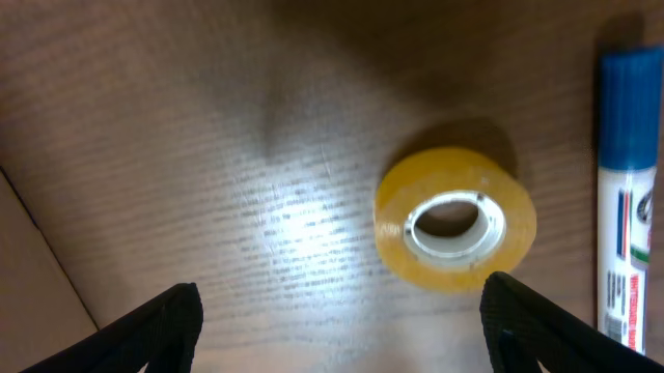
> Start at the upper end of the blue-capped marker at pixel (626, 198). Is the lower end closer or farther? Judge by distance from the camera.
farther
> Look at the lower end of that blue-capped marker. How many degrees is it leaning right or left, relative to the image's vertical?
3° left
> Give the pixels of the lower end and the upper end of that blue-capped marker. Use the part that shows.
(618, 347) and (636, 49)
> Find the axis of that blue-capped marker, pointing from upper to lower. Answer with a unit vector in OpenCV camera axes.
[0.26, 0.89, 0.37]
